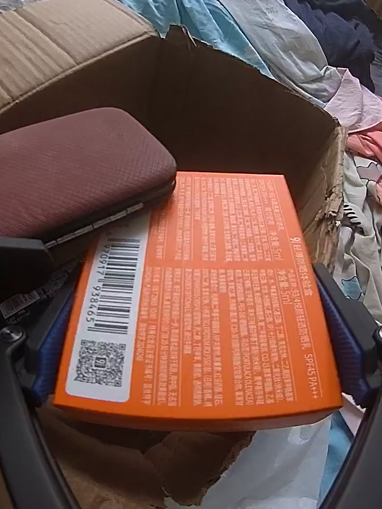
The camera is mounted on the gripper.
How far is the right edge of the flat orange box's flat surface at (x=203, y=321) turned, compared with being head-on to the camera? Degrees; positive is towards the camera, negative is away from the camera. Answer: -4
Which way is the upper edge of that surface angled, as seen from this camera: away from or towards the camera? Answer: away
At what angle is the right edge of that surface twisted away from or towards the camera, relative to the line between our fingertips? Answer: away by 3°
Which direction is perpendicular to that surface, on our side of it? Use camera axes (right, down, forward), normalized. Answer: x=0.04, y=-0.61, z=-0.79
